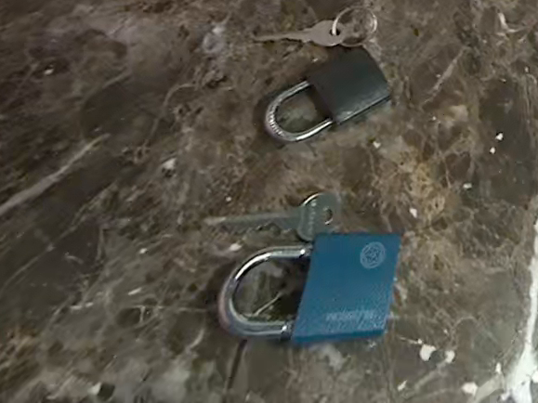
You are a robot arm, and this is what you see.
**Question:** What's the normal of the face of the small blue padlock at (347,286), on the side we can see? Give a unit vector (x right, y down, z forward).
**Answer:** [0.08, -0.33, -0.94]

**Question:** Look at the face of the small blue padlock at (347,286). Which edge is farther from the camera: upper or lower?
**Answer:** upper

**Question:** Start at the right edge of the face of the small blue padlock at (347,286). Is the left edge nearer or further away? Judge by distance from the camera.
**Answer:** nearer

